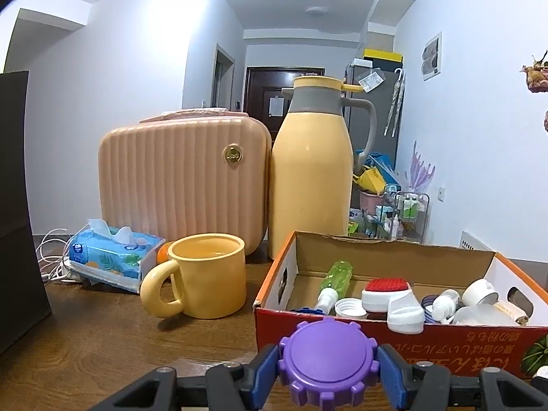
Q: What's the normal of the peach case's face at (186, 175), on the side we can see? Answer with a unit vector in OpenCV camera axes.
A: (-0.07, 0.19, -0.98)
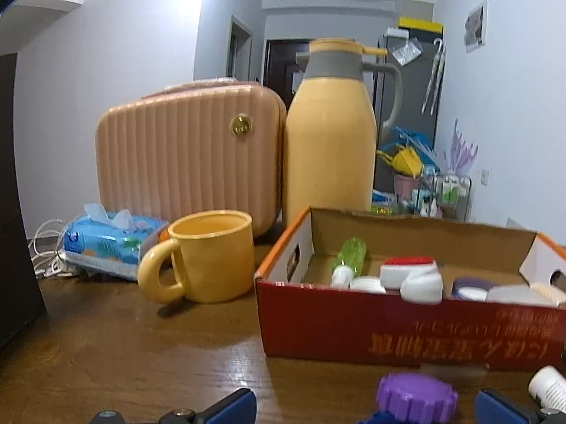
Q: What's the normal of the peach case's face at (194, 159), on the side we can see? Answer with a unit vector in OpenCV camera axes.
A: (-0.11, 0.25, -0.96)
